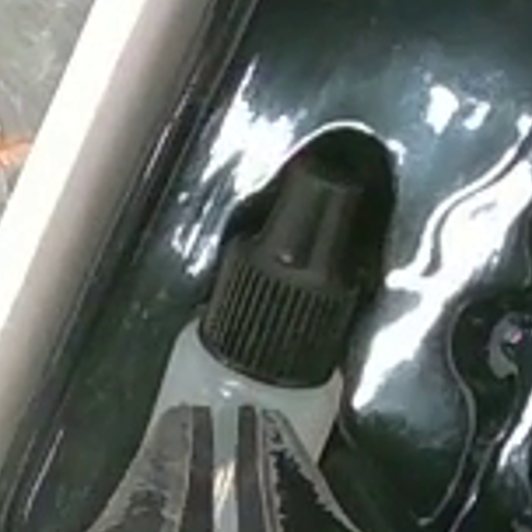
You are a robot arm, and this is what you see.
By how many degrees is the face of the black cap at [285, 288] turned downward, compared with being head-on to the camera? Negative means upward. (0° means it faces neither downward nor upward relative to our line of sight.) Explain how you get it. Normal (right, down, forward): [-0.34, -0.03, -0.94]
Result: -1
